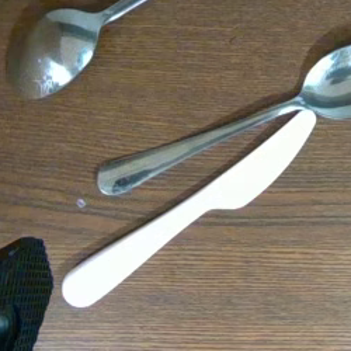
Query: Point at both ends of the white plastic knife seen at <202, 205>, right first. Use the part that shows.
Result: <322, 126> and <63, 296>
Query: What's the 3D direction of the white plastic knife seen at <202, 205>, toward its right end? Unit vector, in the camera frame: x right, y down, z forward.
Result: (0.83, -0.53, -0.17)
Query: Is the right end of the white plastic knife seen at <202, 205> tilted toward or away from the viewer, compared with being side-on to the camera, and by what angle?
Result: 10° toward
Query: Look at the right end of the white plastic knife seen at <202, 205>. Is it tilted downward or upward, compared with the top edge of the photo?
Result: Up
